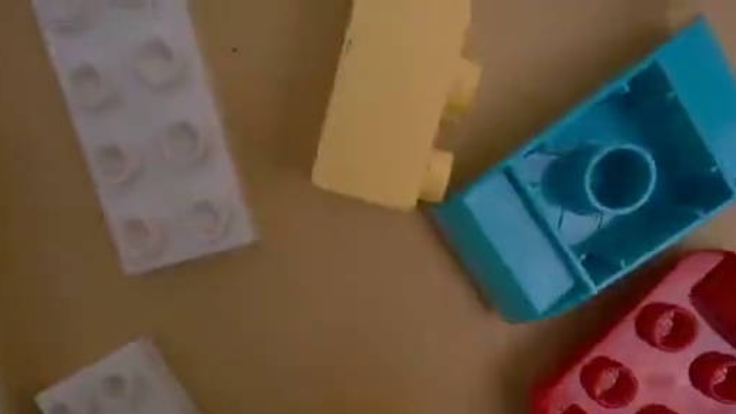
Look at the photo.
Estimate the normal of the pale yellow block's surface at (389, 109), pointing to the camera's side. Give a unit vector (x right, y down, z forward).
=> [0.00, 0.01, -1.00]
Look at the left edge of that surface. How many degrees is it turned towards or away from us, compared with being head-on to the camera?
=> 2° towards us
